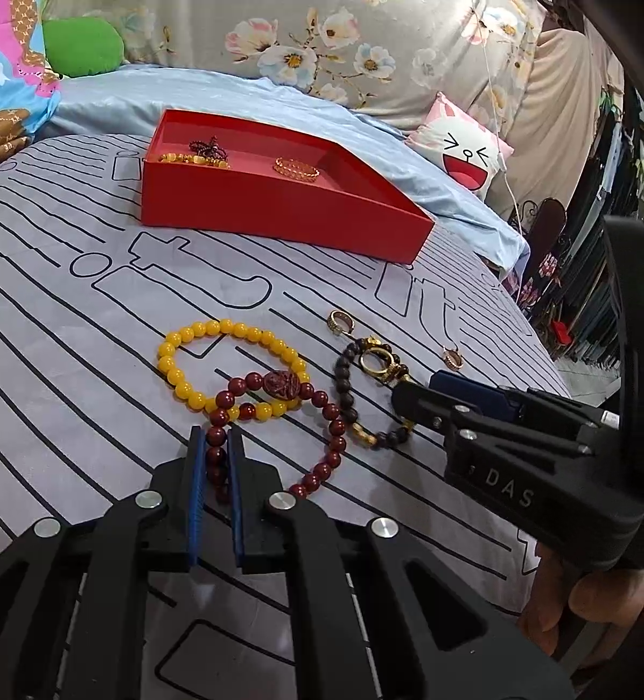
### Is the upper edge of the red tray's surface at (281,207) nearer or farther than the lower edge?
nearer

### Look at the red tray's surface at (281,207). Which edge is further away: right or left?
right

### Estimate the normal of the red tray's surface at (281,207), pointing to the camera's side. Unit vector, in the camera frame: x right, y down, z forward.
[0.27, 0.79, -0.55]

